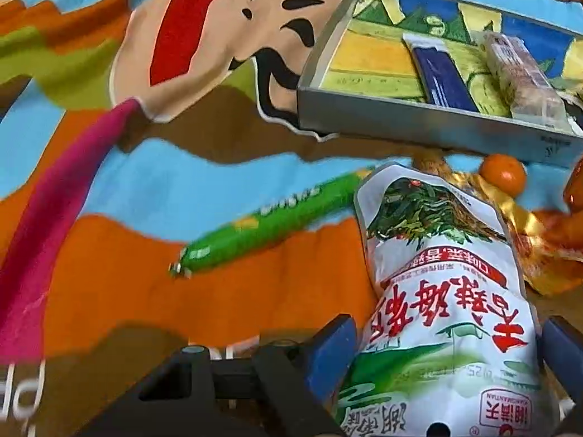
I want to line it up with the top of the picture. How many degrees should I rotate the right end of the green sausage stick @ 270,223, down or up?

turn it 25° down

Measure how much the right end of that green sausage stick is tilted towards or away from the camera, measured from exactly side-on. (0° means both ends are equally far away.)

25° away

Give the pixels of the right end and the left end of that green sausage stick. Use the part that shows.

375,177 and 169,273

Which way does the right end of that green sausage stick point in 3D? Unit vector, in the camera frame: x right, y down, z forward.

[0.82, -0.37, 0.44]

